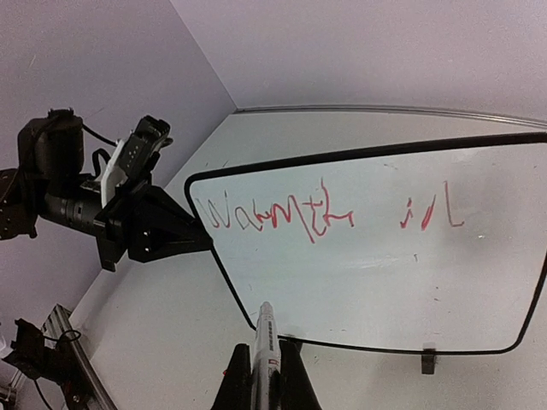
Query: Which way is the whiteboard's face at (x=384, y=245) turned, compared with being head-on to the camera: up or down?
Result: down
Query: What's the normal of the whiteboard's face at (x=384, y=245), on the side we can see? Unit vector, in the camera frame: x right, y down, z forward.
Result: x=-0.40, y=0.50, z=-0.77
